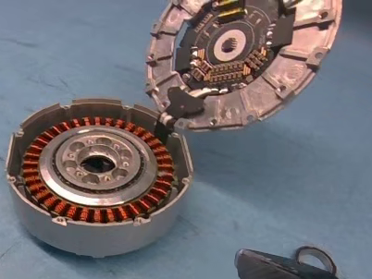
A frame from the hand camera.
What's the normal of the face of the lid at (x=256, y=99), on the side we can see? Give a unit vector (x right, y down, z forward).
(-0.51, -0.27, -0.82)
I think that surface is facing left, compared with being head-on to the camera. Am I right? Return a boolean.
True
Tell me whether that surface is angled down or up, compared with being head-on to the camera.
Up.
